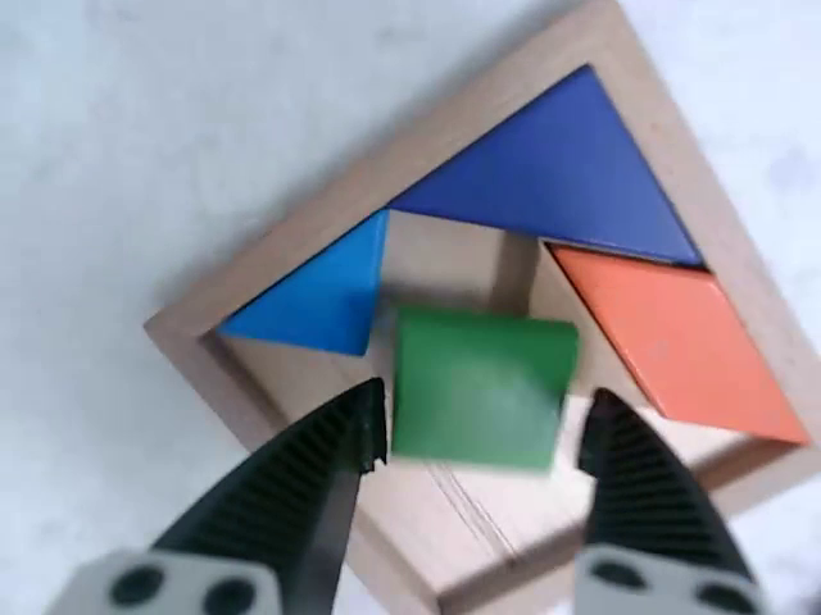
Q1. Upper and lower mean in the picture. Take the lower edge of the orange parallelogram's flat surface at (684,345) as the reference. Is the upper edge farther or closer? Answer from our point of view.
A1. Closer

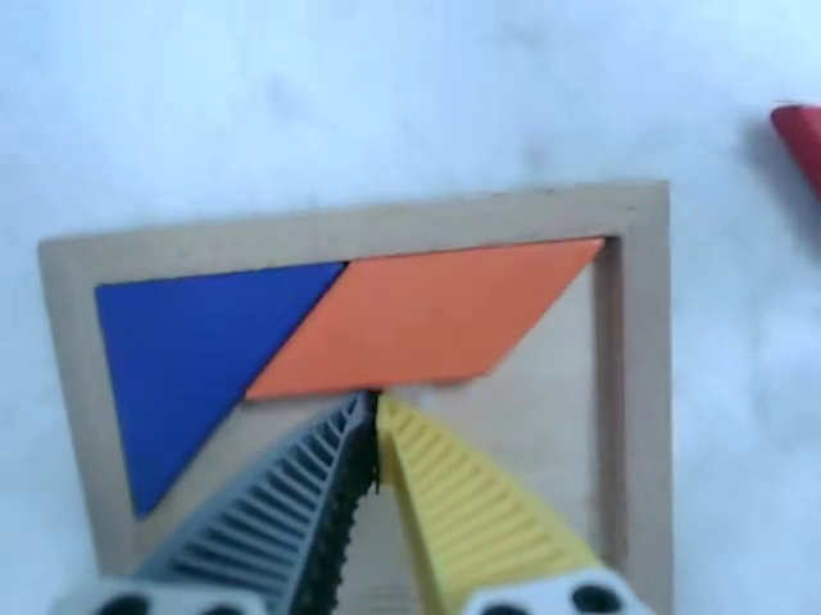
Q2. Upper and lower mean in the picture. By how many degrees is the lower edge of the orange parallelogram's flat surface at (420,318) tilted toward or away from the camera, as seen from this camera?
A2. Away by 9°

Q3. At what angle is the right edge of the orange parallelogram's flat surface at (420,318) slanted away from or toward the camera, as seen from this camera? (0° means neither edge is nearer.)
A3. Away by 1°

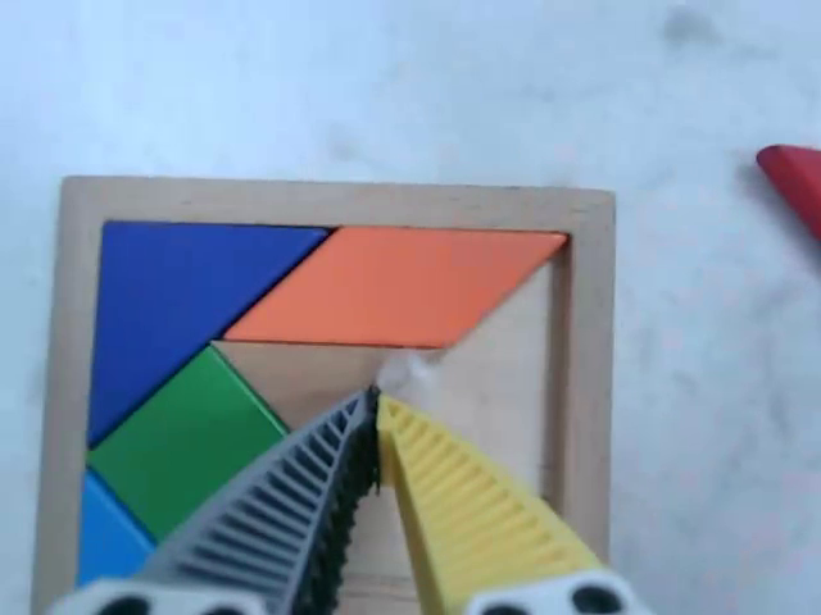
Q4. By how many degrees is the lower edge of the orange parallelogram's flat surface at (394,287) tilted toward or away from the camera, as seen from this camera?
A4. Toward by 8°

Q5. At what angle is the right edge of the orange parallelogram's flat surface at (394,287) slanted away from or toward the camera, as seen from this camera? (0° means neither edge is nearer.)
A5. Toward by 2°

